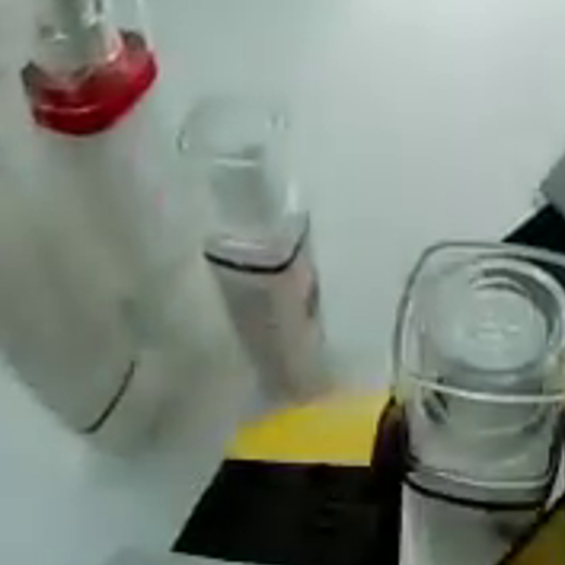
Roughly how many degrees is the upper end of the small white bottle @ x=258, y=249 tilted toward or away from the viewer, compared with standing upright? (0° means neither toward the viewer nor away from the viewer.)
7 deg away from the viewer

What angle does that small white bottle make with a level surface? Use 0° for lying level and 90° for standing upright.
83 deg

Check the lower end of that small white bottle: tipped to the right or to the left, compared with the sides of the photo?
To the right

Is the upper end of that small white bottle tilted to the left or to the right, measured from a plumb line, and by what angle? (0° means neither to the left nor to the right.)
2 deg to the left

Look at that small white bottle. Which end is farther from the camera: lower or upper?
The lower end

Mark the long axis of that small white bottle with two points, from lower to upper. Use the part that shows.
x=303, y=400 and x=220, y=96

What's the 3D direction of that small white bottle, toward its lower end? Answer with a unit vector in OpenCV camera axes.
[0.17, 0.69, 0.71]

